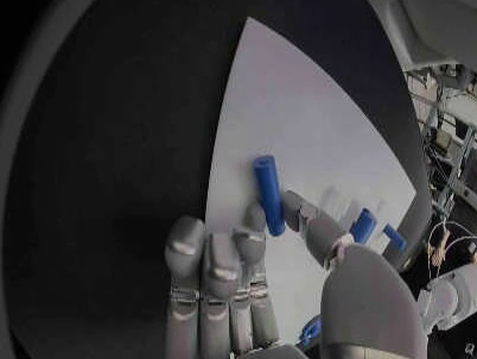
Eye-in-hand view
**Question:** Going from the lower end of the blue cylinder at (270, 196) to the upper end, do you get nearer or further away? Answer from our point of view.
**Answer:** Nearer.

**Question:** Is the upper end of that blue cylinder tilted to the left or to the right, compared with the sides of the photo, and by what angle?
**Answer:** 11 degrees left.

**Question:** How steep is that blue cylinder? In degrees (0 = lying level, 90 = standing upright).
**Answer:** 5 degrees.

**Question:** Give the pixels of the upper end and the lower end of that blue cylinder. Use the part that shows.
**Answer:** (262, 156) and (278, 235)

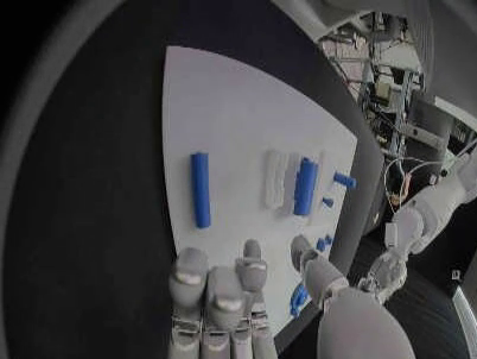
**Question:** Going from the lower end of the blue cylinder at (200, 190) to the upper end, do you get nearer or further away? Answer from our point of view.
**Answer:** Nearer.

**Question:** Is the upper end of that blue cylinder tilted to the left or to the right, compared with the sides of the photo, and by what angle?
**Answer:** 3 degrees left.

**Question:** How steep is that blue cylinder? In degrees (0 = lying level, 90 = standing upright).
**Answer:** 0 degrees.

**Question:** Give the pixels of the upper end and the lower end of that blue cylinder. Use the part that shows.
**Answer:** (199, 152) and (203, 228)

